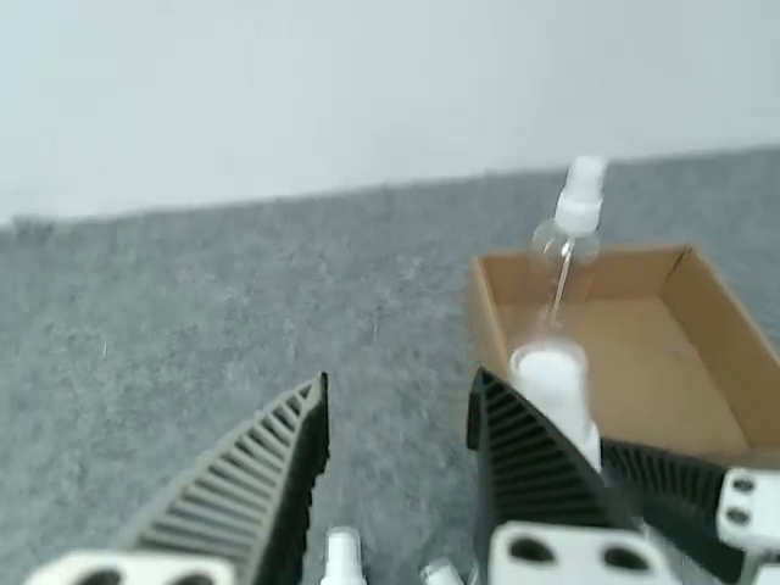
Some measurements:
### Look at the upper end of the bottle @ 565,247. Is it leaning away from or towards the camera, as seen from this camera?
towards

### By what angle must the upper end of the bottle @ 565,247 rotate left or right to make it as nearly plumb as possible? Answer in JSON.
{"turn": "none", "degrees": 0}

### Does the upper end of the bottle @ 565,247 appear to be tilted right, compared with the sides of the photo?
yes

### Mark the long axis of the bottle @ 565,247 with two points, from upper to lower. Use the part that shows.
591,156 and 540,333

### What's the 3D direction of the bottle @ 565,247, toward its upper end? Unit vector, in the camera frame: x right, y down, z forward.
(-0.01, -0.70, -0.72)

